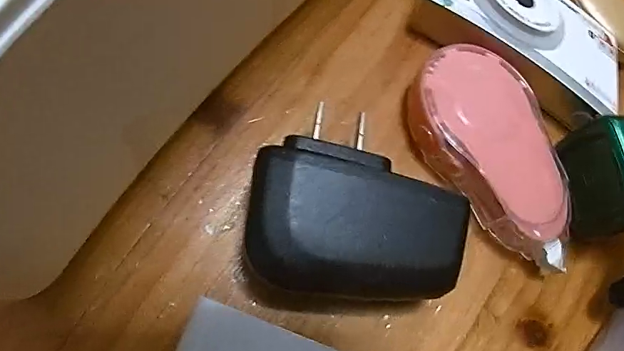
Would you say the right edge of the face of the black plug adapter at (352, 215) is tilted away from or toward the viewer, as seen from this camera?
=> away from the viewer
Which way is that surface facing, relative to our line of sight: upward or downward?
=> upward
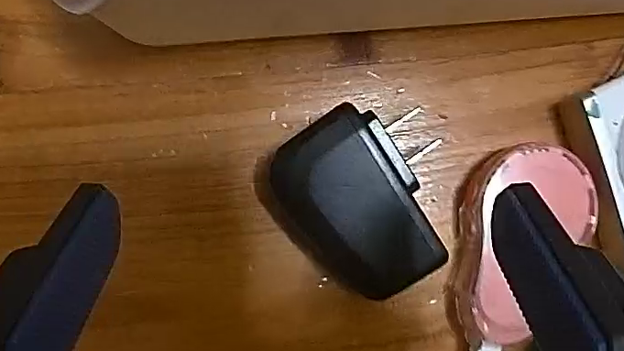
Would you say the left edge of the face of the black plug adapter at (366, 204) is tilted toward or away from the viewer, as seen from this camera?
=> toward the viewer
